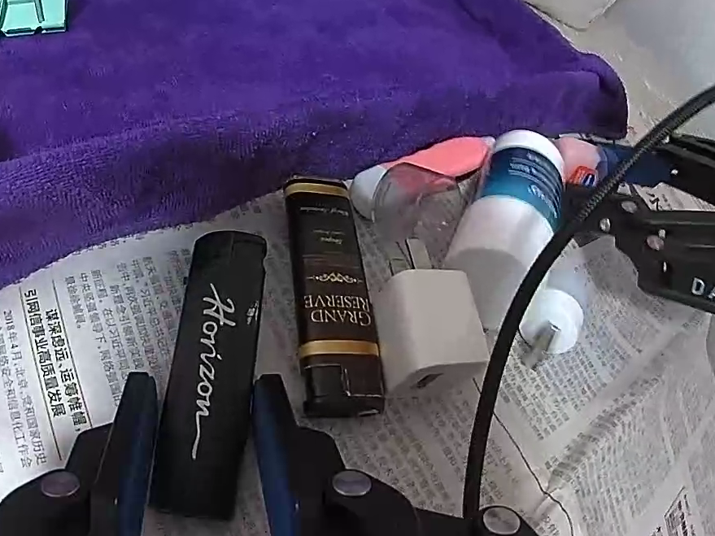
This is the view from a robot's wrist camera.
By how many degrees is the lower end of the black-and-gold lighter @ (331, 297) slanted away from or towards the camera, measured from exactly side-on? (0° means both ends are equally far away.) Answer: Towards by 30 degrees
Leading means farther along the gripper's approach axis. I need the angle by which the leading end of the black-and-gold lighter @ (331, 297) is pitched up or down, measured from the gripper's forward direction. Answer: Up by 42 degrees
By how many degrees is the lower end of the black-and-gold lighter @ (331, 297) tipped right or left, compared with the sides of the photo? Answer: Right by 7 degrees
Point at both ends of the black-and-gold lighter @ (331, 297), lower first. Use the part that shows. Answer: (343, 418) and (315, 177)
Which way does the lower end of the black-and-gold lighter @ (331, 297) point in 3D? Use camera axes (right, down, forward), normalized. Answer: (0.14, 0.85, -0.52)
